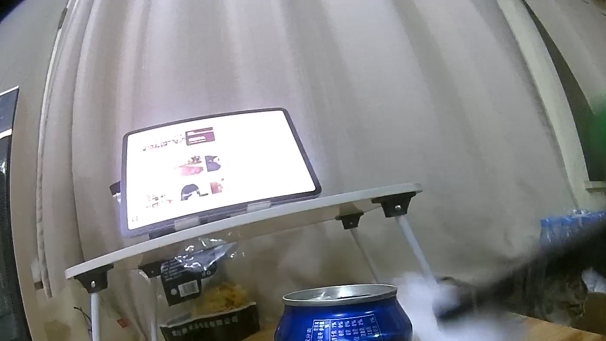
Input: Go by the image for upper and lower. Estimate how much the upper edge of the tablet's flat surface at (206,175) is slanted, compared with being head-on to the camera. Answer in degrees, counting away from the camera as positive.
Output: 40
